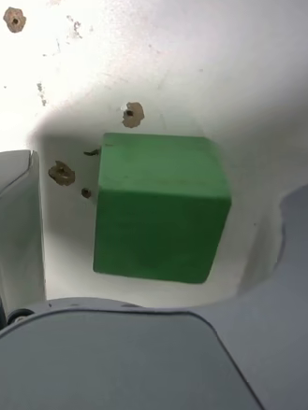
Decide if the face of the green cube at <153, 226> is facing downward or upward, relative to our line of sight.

Downward

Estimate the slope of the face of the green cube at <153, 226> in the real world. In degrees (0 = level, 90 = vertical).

5°

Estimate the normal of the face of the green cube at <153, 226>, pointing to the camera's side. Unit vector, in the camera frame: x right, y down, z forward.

[0.11, 0.53, -0.84]

